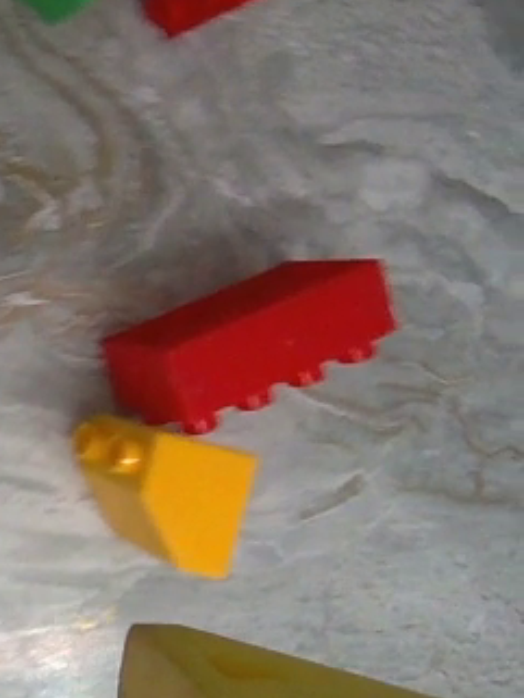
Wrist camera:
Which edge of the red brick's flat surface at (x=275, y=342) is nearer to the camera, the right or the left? left
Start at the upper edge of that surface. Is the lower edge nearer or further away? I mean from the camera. further away
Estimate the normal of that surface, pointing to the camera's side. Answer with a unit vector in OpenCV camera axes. (0.63, 0.13, -0.77)
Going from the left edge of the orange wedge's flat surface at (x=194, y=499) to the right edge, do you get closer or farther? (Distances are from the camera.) farther
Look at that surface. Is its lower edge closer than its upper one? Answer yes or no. no
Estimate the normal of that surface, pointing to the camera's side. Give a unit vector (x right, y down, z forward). (0.61, 0.10, -0.79)
